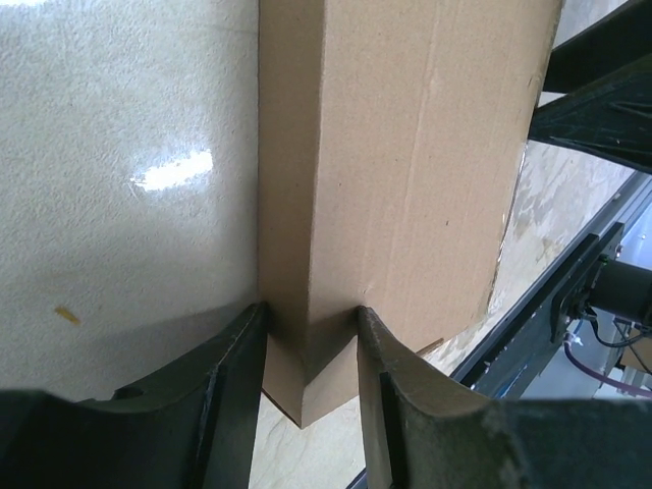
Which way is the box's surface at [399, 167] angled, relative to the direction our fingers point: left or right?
right
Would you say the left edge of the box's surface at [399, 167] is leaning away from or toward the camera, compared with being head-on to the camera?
toward
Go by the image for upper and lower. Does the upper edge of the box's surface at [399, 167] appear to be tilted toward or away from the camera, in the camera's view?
toward
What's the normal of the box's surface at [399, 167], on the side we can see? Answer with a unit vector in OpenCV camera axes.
[0.64, 0.34, -0.69]
